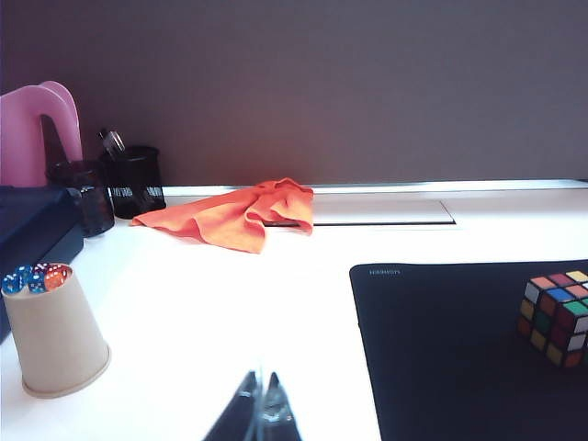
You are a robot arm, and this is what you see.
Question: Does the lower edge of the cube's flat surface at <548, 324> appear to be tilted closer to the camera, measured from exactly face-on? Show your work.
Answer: Normal (right, down, forward): x=-0.97, y=0.11, z=-0.22
Result: No.

